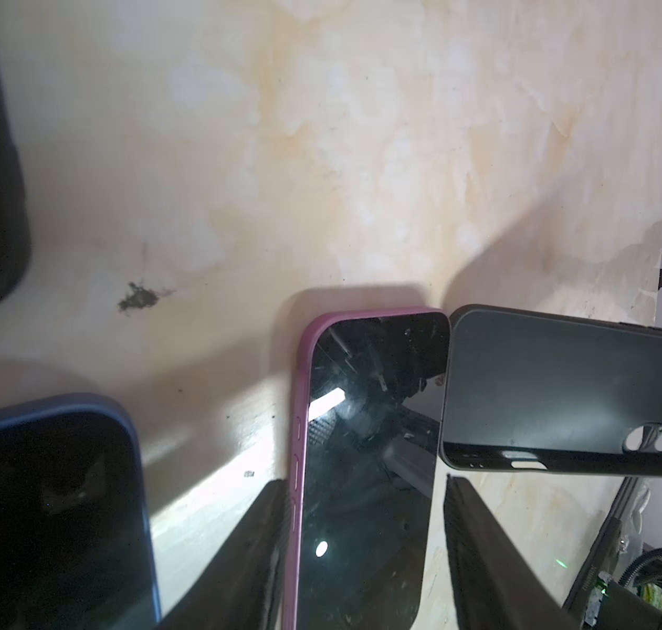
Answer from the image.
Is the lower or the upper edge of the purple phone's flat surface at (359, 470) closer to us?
upper
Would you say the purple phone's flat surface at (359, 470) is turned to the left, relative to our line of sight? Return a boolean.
false
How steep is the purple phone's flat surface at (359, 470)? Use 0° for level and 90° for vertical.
2°
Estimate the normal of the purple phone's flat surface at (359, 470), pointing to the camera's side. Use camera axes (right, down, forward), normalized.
x=0.56, y=0.19, z=-0.81
